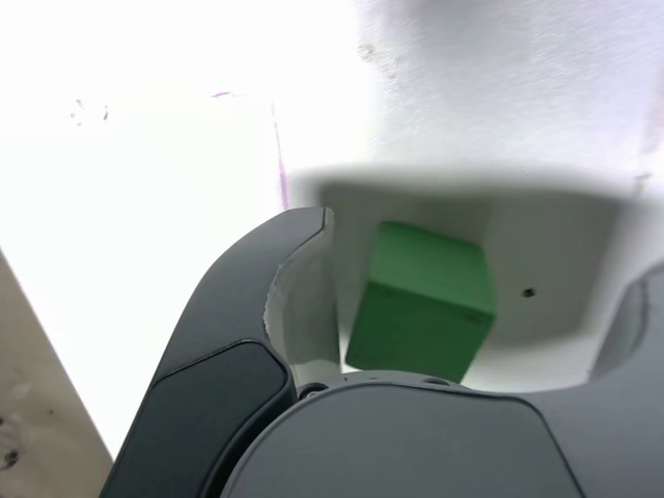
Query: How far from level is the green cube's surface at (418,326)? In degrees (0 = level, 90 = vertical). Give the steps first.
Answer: Normal (right, down, forward): x=-0.19, y=0.41, z=-0.89
Up: x=-0.21, y=0.52, z=-0.83
Result: 7°.
